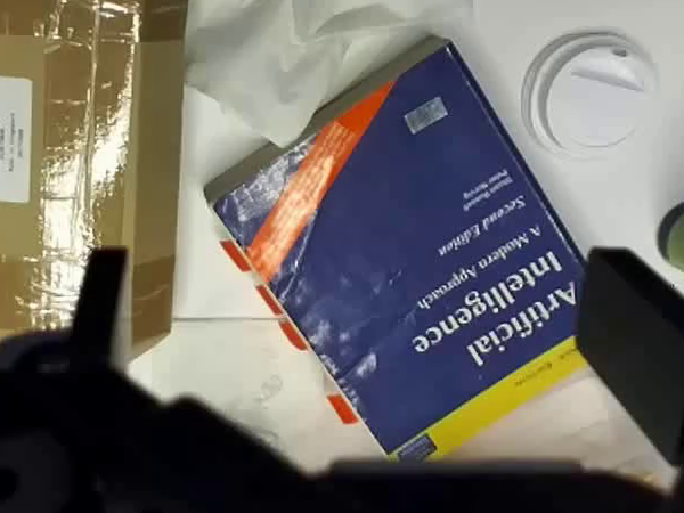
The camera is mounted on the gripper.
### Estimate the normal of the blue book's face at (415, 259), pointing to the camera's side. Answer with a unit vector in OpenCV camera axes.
x=0.21, y=0.29, z=-0.94

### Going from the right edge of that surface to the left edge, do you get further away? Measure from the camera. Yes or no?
No.

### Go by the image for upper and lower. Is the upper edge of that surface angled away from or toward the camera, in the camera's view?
Toward the camera.

